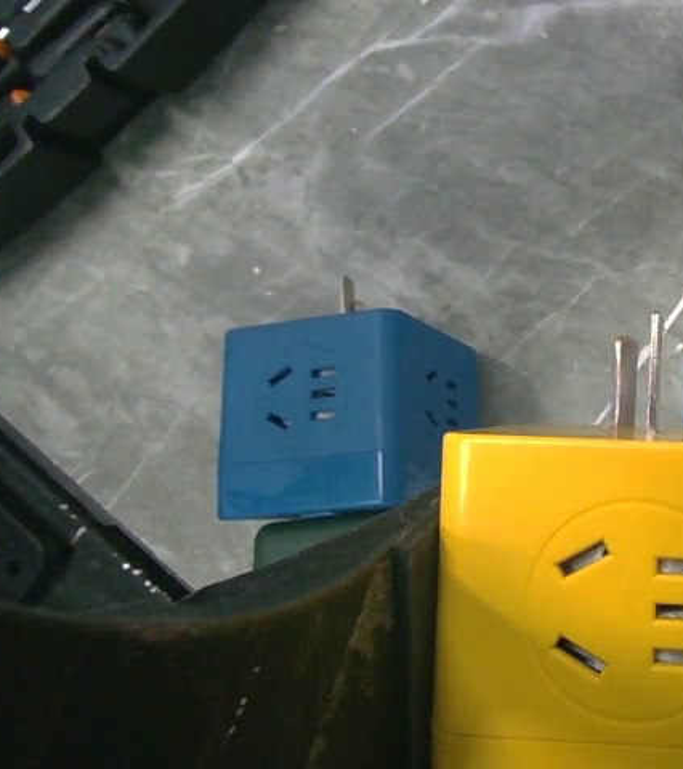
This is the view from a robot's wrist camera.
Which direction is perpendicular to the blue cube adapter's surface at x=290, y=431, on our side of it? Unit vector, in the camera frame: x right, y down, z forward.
[-0.57, -0.17, -0.81]
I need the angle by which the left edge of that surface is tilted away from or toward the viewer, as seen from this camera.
Away by 38°
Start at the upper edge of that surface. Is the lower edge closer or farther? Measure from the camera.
Closer
